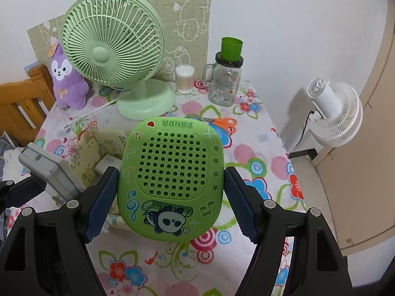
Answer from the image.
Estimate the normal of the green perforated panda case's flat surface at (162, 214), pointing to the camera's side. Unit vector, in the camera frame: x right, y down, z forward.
(0.14, -0.34, -0.93)
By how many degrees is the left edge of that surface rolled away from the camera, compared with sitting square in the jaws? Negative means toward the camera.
0
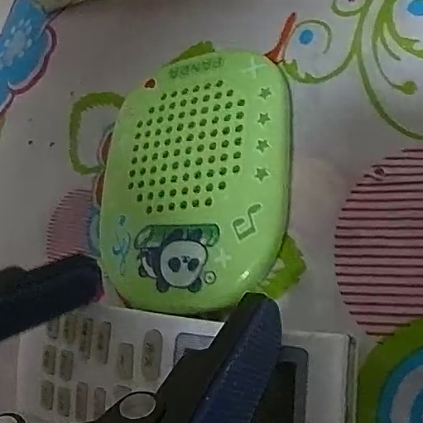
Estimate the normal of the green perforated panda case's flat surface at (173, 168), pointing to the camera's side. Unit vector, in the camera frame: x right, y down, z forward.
(-0.50, -0.30, -0.81)
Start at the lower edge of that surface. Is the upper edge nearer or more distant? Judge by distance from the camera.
More distant.
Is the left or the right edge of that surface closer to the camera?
The right edge.
